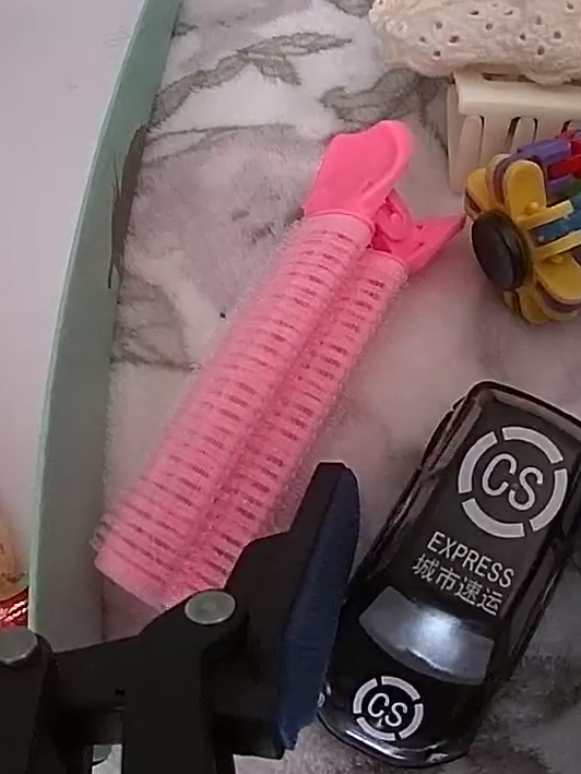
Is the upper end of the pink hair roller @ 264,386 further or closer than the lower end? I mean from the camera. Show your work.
Ends: upper 425,139; lower 119,640
Axis, lower to upper (right, down, forward): [0.49, -0.81, 0.30]
Result: further
